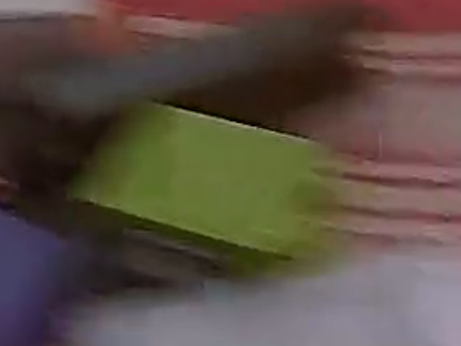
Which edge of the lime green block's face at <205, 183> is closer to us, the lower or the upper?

the lower edge

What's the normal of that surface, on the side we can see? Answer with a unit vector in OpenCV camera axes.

x=-0.02, y=-0.65, z=-0.76

